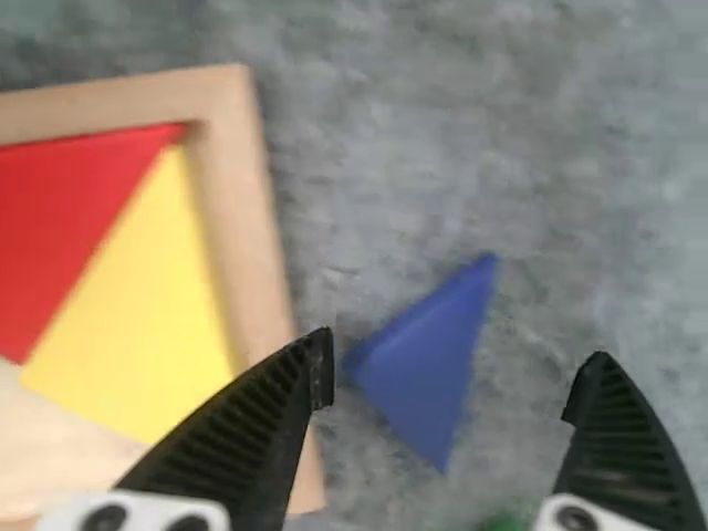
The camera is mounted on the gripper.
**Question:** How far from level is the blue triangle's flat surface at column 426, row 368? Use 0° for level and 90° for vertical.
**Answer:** 7°

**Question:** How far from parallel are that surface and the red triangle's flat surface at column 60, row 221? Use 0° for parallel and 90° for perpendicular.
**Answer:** 6°

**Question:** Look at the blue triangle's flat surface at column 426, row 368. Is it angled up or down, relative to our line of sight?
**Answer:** down

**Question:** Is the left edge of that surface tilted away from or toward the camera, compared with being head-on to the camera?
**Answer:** toward

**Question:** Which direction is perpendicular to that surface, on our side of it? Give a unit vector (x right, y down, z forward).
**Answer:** x=0.21, y=0.38, z=-0.90

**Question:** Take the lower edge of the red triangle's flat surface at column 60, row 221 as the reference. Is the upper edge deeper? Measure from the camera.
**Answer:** no

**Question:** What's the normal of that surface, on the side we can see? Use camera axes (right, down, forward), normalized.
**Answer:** x=0.12, y=0.36, z=-0.93

